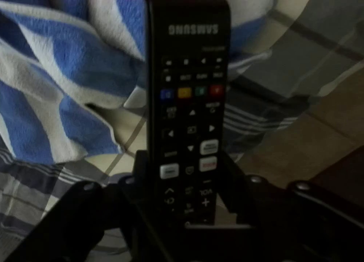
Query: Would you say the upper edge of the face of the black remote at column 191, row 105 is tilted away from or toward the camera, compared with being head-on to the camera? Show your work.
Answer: Normal (right, down, forward): (0.42, 0.29, -0.86)
Result: toward the camera
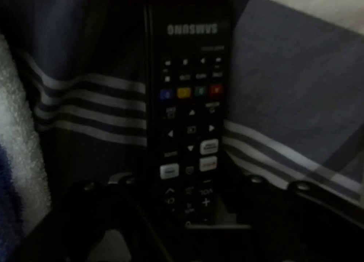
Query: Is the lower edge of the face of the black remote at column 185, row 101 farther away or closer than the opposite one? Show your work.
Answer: Normal (right, down, forward): (0.29, 0.33, -0.90)
Result: farther away
